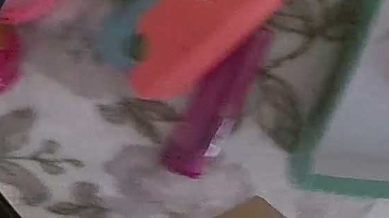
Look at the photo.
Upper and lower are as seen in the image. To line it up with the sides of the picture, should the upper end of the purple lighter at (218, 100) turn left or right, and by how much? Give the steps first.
Ends: upper (262, 25); lower (169, 171)
Result: turn it left by 33°

